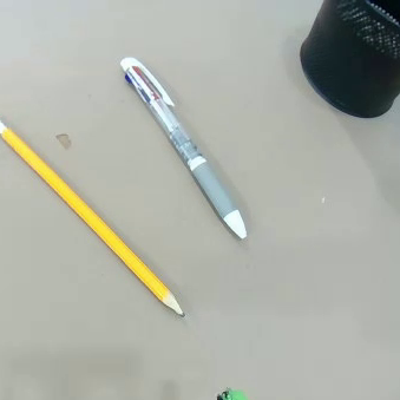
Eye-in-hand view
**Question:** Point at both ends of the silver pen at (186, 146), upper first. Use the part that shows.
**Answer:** (125, 57) and (241, 239)

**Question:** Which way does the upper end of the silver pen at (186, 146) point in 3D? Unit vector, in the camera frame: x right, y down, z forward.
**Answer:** x=-0.49, y=-0.84, z=0.25

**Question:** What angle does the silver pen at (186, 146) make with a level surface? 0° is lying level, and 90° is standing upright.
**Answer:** 1 deg

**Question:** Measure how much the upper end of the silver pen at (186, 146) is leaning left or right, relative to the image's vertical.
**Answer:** Left by 33 deg

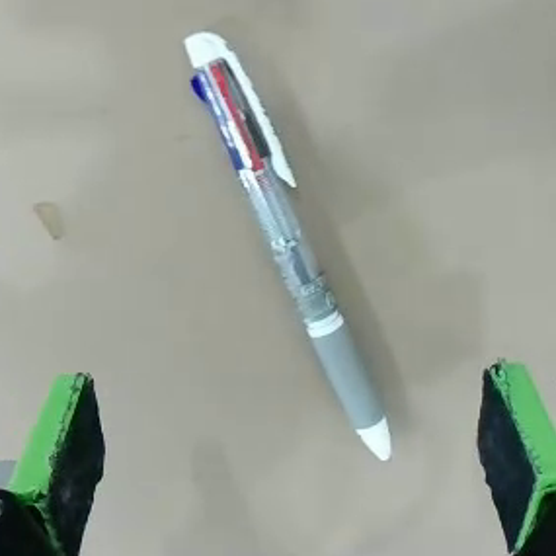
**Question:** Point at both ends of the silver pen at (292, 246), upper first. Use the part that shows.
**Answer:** (202, 30) and (381, 461)

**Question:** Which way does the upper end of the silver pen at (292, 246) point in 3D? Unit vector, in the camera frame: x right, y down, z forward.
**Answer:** x=-0.38, y=-0.88, z=-0.28

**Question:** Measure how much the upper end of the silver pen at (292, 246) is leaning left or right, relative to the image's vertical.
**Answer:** Left by 23 deg

